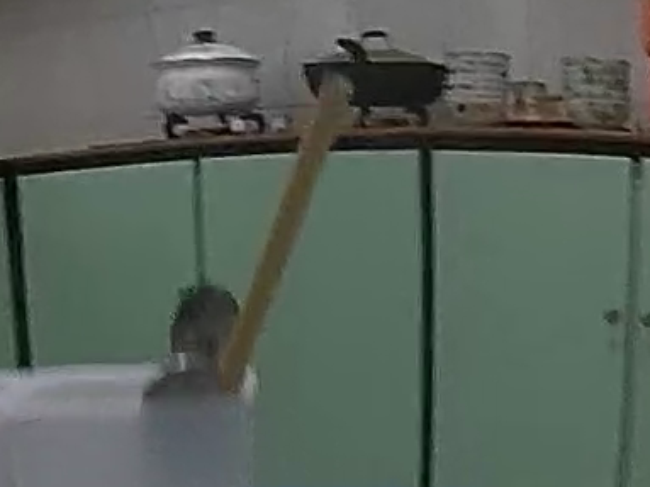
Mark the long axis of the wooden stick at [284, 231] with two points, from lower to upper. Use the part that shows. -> [224, 393] and [345, 71]
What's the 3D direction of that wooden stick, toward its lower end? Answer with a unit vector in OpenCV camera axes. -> x=-0.35, y=0.89, z=0.31
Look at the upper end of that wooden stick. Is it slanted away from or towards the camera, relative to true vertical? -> towards
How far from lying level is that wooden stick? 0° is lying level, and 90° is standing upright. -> 64 deg
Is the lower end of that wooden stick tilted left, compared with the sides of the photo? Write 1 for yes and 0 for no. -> 1
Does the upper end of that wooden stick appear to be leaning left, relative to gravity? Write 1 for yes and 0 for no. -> 0
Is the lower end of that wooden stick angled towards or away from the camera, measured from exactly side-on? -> away
